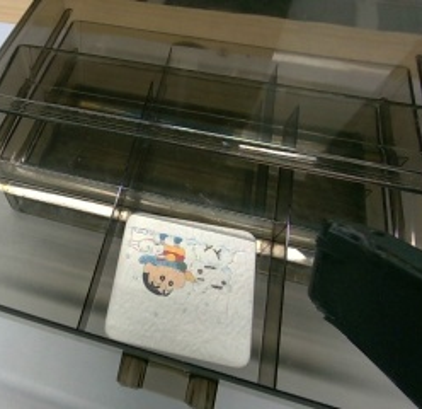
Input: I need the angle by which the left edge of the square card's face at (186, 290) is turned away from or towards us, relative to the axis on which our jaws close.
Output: away by 6 deg
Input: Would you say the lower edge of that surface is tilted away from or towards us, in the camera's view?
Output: towards
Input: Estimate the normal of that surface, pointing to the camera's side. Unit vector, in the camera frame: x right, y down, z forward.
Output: [0.18, -0.44, -0.88]
